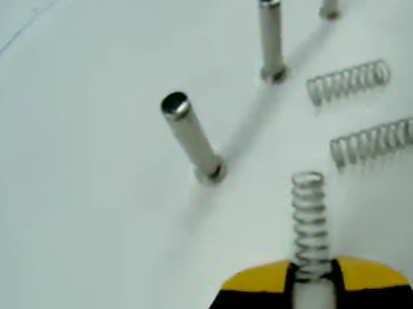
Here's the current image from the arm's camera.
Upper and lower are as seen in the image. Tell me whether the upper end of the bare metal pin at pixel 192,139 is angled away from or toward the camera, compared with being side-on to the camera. toward the camera
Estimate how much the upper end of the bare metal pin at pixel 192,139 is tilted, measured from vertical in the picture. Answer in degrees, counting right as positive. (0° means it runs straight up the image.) -29
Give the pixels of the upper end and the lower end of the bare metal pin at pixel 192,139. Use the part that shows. 169,94 and 217,182
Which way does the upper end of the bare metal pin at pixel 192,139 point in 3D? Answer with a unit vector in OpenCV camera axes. x=-0.26, y=-0.46, z=-0.85
